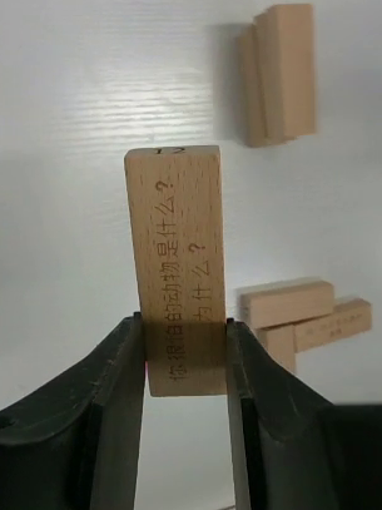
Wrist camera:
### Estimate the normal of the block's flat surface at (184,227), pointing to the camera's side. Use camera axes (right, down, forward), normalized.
x=-0.06, y=0.43, z=-0.90

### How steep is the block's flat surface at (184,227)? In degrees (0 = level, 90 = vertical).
25 deg

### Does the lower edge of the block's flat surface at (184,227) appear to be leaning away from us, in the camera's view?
yes

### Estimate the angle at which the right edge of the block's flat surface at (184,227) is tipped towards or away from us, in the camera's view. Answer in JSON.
{"direction": "towards", "degrees": 4}

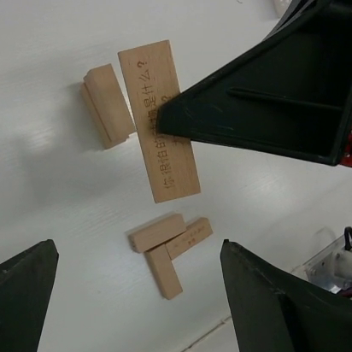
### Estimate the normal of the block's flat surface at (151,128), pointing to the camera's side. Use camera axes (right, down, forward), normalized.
x=0.08, y=0.15, z=-0.99

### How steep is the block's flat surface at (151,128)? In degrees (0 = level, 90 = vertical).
28 deg

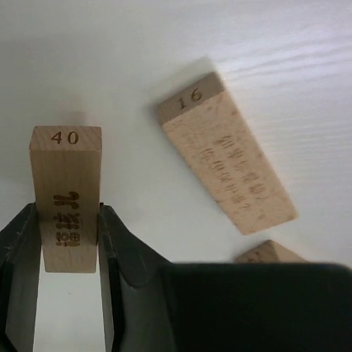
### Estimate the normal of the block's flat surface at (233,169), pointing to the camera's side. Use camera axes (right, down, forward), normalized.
x=0.13, y=0.66, z=-0.74

